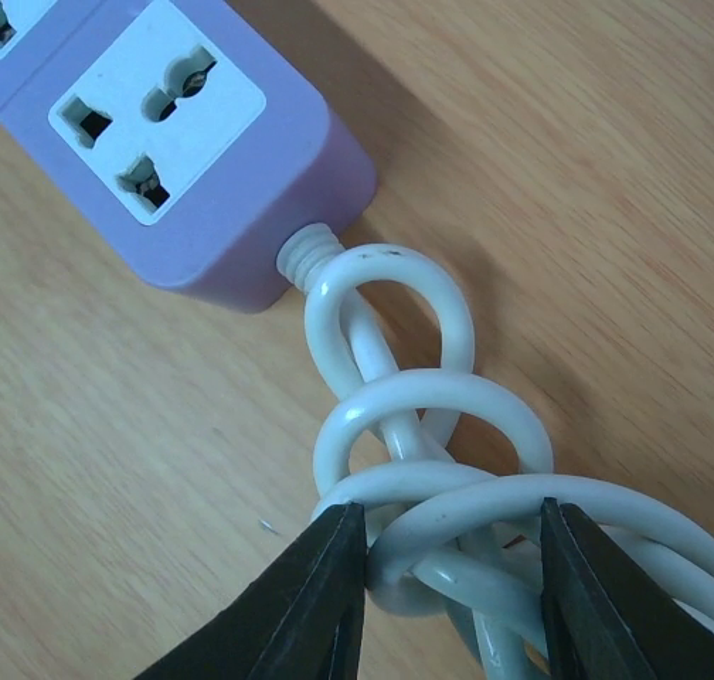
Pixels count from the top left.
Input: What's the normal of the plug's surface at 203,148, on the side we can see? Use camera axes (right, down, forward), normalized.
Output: (-0.29, -0.06, -0.96)
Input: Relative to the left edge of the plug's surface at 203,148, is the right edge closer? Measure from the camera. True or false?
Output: true
